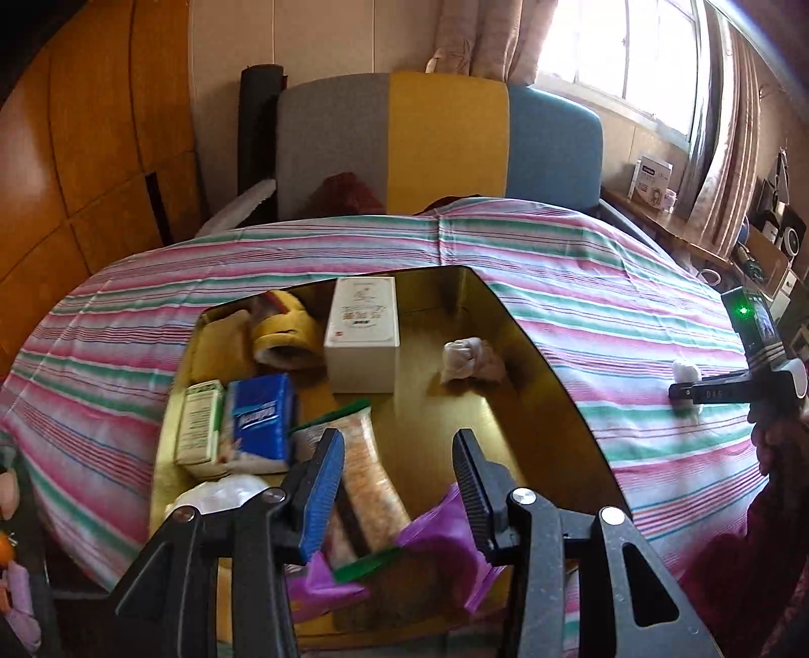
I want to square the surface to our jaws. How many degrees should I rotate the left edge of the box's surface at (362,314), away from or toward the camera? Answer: 0 degrees.
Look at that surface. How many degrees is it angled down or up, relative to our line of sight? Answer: 53 degrees up.
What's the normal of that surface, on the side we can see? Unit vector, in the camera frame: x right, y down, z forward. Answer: x=0.04, y=-0.76, z=-0.64
